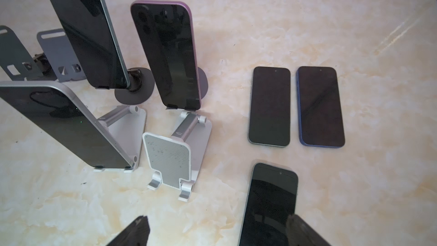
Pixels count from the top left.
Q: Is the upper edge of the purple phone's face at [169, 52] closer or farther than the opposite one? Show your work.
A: Normal (right, down, forward): x=-0.13, y=0.75, z=-0.65
Result: closer
